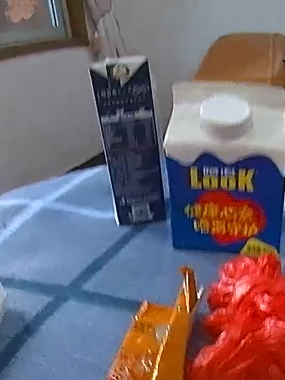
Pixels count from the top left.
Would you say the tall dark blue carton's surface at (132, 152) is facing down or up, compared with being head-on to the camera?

down

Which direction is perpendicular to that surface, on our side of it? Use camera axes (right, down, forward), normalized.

[0.02, 0.36, -0.93]

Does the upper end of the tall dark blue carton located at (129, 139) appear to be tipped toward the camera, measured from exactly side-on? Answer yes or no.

yes

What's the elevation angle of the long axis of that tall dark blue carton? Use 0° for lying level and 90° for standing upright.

89°

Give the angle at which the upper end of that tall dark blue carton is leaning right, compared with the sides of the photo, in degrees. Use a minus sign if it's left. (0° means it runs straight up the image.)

-7

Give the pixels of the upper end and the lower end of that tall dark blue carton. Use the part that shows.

(119, 56) and (140, 224)

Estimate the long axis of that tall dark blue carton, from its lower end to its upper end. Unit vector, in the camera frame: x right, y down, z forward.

[-0.10, -0.93, -0.36]

